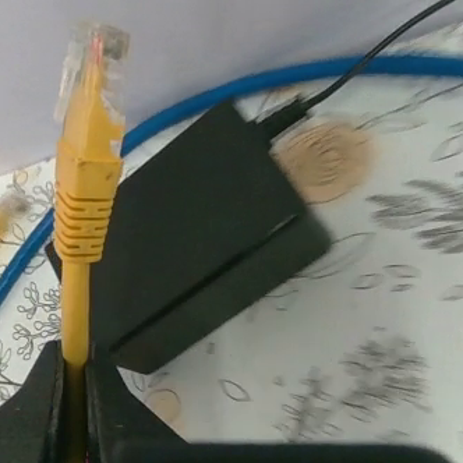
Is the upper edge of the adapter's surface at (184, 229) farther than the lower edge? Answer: Yep
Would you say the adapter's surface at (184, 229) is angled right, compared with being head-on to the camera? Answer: Nope
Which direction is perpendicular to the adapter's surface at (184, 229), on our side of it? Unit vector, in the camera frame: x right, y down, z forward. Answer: [-0.36, -0.38, -0.85]
